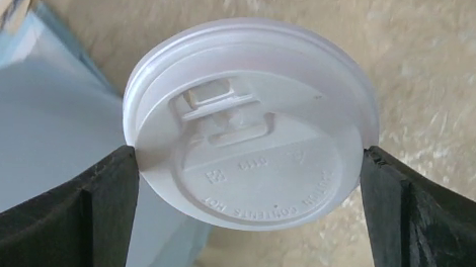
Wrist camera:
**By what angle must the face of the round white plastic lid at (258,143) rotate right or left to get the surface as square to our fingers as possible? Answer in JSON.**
{"turn": "right", "degrees": 2}

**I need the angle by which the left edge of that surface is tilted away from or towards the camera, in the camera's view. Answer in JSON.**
{"direction": "away", "degrees": 2}

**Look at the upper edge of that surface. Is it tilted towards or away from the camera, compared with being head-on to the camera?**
towards

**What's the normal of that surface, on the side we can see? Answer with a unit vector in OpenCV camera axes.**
[-0.07, 0.62, -0.78]

